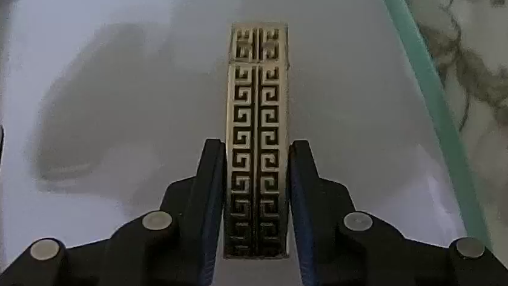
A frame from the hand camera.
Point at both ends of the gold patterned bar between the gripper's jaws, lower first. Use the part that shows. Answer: column 252, row 258 and column 262, row 23
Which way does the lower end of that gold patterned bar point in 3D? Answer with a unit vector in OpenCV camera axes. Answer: (-0.05, 1.00, -0.06)
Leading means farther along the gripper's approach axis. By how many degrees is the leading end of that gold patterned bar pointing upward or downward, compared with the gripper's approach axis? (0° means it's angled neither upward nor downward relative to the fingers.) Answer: Up by 58°.
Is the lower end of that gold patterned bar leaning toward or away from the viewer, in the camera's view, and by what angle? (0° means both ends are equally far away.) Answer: Toward by 4°.
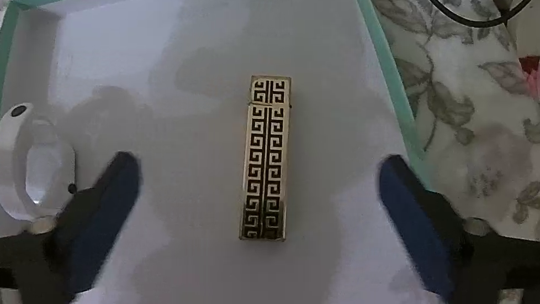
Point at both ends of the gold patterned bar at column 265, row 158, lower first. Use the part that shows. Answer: column 260, row 240 and column 269, row 75
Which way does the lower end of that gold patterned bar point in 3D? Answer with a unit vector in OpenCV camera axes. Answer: (-0.04, 0.98, -0.21)
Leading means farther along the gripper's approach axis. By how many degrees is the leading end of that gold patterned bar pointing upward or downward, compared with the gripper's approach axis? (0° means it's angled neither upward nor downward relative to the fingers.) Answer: Up by 48°.
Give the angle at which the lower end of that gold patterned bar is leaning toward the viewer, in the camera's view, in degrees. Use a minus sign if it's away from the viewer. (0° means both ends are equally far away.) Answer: 12
